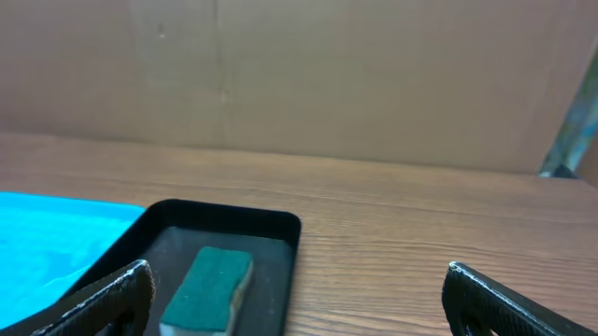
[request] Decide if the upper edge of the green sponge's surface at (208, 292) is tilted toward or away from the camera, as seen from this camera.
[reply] Away
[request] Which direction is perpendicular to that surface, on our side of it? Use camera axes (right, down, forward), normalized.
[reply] (0.09, -0.90, -0.43)
